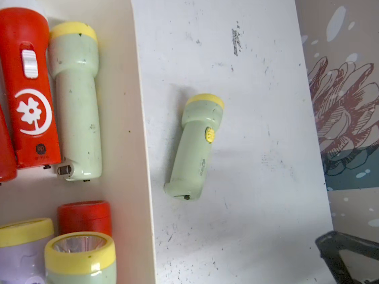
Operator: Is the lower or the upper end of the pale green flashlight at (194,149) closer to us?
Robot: the lower end
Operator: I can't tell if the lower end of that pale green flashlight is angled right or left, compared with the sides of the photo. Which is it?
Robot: left
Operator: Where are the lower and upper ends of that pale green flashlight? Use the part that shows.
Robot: (184,200) and (206,93)
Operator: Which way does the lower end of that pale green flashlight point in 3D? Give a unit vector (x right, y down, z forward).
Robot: (-0.15, 0.86, -0.48)
